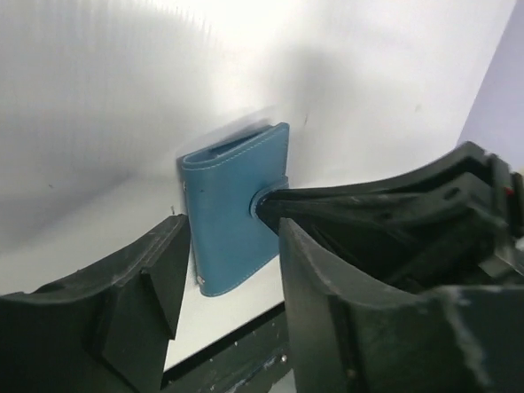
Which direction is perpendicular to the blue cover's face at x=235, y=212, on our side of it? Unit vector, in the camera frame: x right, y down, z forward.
x=0.68, y=0.42, z=-0.60

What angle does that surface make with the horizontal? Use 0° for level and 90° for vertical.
3 deg.

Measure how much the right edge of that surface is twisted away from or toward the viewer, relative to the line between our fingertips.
41 deg away.

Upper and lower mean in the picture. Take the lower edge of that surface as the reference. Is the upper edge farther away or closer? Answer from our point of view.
Closer.

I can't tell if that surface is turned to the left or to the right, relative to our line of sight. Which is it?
Right.

